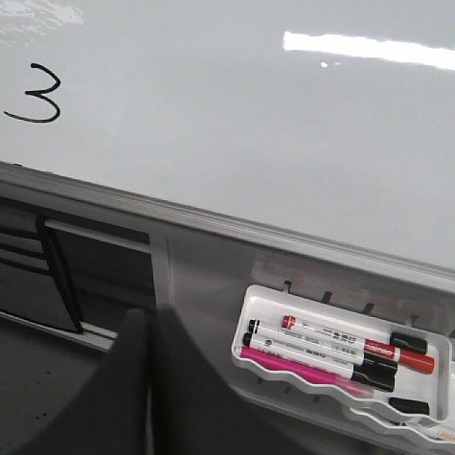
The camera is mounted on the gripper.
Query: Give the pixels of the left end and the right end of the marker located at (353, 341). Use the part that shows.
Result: (282, 319) and (434, 365)
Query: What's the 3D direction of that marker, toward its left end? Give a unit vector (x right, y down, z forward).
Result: x=-0.97, y=-0.25, z=0.06
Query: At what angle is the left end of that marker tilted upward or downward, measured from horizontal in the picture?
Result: up by 17 degrees
